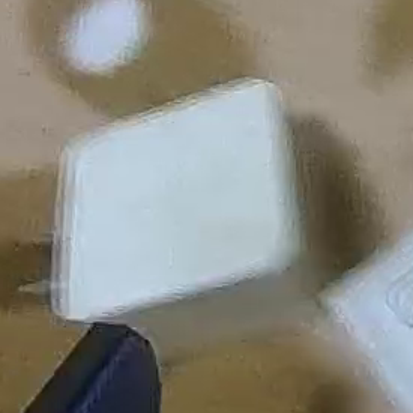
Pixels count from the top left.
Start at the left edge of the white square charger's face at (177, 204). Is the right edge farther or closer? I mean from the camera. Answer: closer
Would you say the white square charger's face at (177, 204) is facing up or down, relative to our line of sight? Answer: up
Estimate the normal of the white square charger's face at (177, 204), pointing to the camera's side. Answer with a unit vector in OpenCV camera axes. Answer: x=-0.43, y=-0.51, z=-0.74
